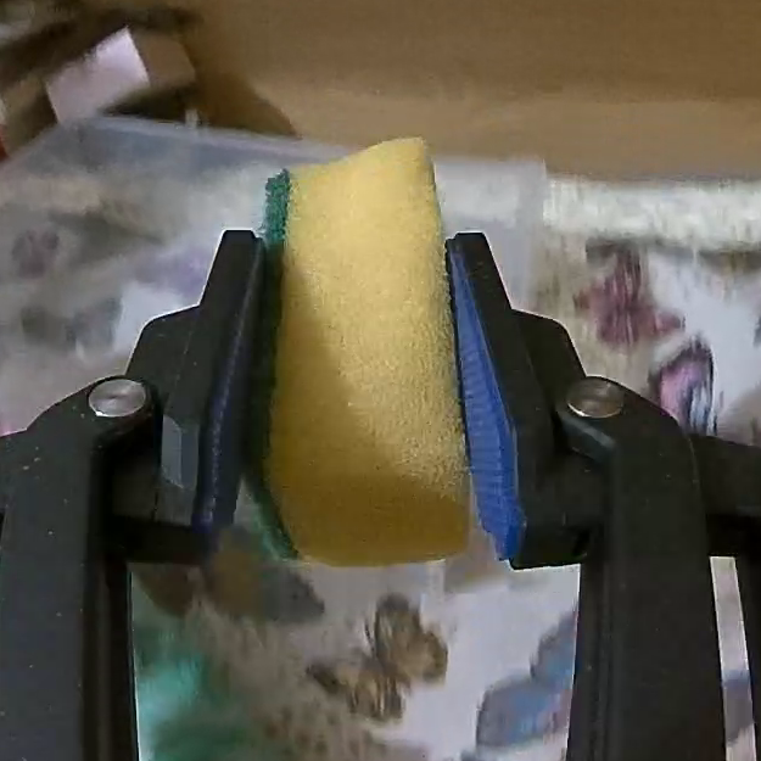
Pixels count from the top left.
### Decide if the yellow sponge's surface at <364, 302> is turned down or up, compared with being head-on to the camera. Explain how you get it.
Normal (right, down, forward): (-0.13, -0.51, -0.85)
Result: Up

